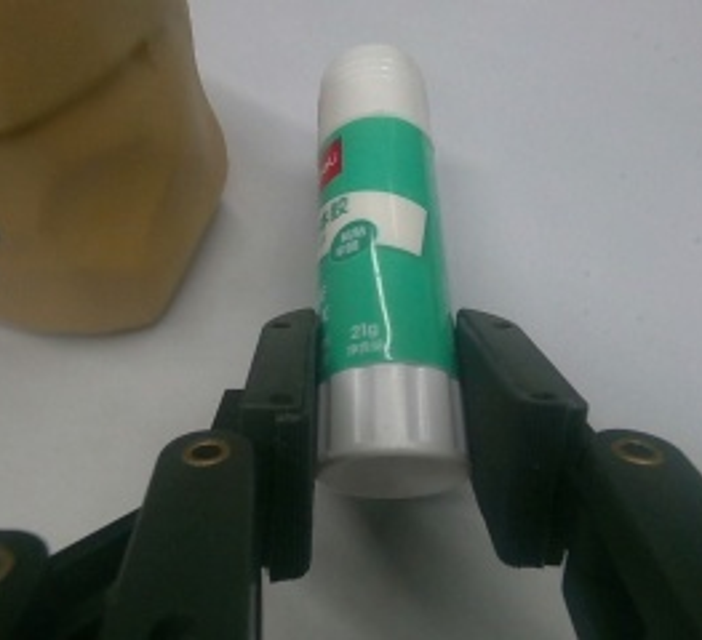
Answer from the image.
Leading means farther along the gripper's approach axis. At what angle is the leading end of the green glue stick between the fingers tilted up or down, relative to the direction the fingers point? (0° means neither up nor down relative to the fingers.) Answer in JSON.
{"direction": "up", "degrees": 47}
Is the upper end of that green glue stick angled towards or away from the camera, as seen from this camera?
away
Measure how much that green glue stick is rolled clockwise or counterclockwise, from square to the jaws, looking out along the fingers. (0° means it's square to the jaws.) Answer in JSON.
{"direction": "none", "degrees": 0}
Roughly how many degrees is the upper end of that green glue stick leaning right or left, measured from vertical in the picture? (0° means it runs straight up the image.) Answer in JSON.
{"direction": "left", "degrees": 3}
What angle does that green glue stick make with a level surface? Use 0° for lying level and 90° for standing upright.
7 degrees
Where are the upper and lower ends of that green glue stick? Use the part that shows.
(371, 45) and (391, 497)
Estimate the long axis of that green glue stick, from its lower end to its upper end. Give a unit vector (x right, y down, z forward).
[-0.02, -0.91, 0.42]
